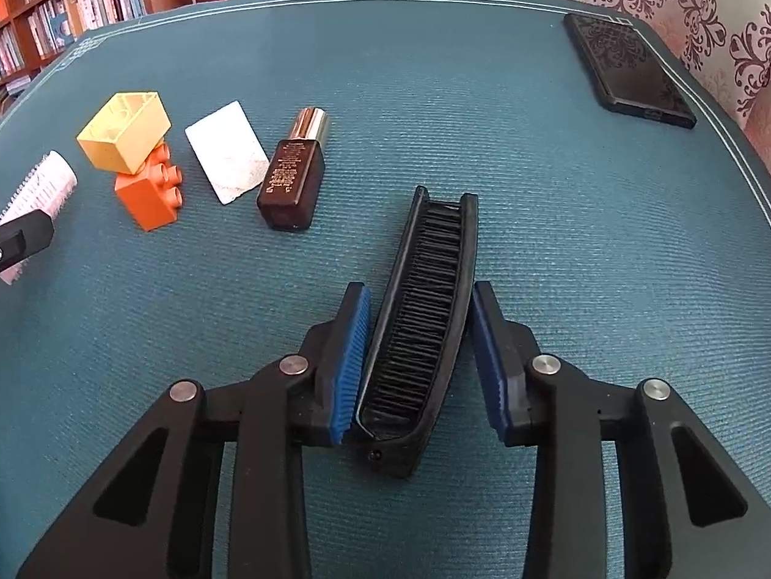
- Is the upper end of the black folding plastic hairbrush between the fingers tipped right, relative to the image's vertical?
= yes
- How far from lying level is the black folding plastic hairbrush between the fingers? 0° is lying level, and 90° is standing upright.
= 3 degrees
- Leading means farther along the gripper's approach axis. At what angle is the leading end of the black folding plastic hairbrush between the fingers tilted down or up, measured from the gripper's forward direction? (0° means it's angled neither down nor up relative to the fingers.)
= up by 36 degrees
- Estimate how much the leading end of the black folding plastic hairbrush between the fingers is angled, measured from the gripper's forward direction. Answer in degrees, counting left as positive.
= -17
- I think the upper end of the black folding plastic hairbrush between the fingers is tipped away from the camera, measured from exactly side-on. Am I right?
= yes
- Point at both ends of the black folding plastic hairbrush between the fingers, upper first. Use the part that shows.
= (x=453, y=189) and (x=379, y=473)
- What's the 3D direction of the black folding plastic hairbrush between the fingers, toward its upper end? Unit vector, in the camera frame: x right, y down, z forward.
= [0.28, -0.88, 0.39]
